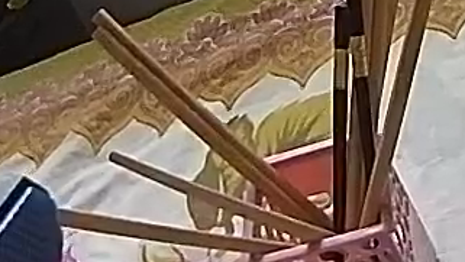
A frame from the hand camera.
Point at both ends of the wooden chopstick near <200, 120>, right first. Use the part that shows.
<312, 218> and <91, 18>

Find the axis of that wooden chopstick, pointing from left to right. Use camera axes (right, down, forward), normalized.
x=0.75, y=0.67, z=-0.02

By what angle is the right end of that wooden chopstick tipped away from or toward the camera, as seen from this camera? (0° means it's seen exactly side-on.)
3 degrees toward the camera

